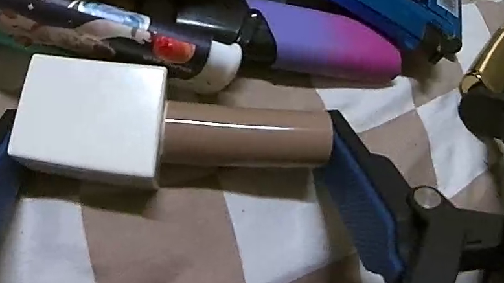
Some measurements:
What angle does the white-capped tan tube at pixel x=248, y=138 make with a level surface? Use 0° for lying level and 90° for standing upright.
8 deg

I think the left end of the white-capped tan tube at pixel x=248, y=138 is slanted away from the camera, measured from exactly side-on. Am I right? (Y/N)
N

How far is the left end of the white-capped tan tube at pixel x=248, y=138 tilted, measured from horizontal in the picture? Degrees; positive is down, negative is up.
-3

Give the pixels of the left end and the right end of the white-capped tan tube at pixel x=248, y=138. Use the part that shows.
x=162, y=131 and x=333, y=141

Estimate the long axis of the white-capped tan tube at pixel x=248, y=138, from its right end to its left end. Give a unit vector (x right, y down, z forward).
(-0.98, -0.07, -0.16)

